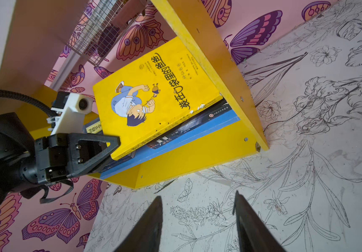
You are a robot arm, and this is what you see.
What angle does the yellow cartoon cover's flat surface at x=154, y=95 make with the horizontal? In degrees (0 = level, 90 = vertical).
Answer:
33 deg
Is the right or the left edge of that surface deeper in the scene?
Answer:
Left
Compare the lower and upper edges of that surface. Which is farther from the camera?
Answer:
Upper
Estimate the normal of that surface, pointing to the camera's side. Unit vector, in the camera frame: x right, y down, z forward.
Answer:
[-0.33, -0.23, -0.92]
